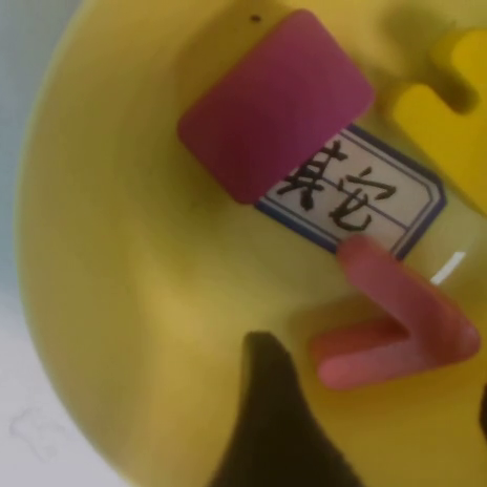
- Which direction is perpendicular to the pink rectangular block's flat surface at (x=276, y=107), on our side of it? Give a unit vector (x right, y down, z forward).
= x=0.05, y=0.28, z=-0.96
